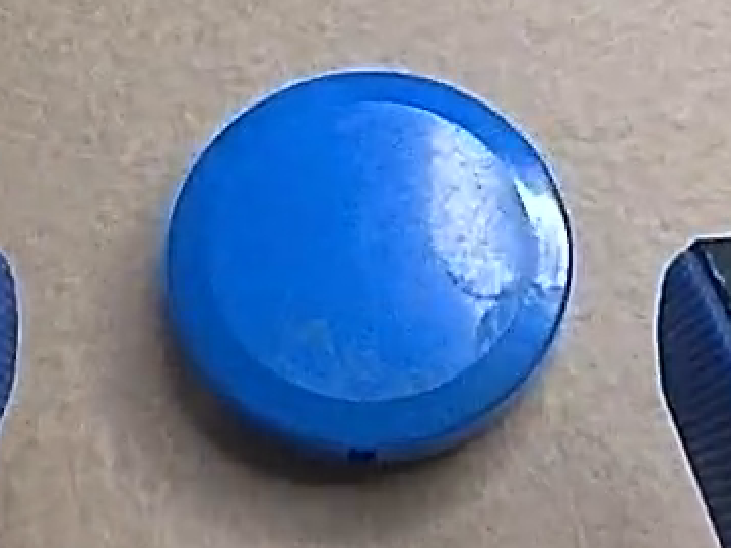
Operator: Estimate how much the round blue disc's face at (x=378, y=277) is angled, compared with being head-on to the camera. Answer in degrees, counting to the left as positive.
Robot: -1
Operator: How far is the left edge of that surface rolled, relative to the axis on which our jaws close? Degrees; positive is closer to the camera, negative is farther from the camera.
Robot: -1
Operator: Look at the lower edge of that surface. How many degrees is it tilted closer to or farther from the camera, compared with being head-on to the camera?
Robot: 17° closer
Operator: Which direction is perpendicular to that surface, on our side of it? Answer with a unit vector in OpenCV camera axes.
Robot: (0.00, -0.30, -0.95)
